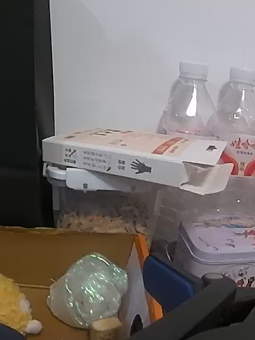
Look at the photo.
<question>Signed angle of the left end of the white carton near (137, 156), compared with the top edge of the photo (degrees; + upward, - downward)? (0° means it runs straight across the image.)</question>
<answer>9</answer>
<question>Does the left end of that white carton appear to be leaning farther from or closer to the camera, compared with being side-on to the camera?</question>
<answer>Farther</answer>
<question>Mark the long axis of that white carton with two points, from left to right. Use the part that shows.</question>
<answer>(42, 142) and (231, 172)</answer>
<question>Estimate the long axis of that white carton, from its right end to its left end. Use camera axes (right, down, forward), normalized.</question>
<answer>x=-0.95, y=-0.16, z=0.28</answer>
